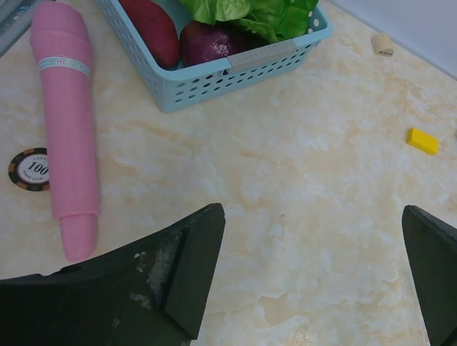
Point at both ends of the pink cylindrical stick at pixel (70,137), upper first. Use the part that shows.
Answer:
(55,1) and (83,260)
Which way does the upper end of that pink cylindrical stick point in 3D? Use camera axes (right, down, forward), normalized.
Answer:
[-0.18, -0.96, 0.23]
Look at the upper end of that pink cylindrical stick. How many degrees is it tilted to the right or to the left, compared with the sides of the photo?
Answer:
6 degrees left
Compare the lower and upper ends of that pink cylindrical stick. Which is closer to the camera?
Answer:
lower
